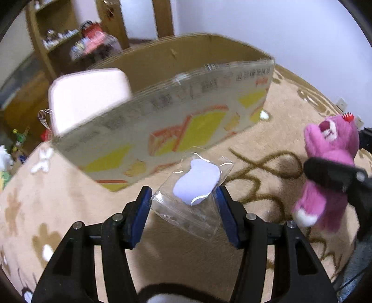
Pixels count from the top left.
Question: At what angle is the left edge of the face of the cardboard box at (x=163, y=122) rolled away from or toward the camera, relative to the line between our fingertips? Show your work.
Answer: Normal (right, down, forward): [0.44, 0.74, -0.50]
Line between the fingertips: [1.00, 0.01, 0.02]
Result: toward by 26 deg

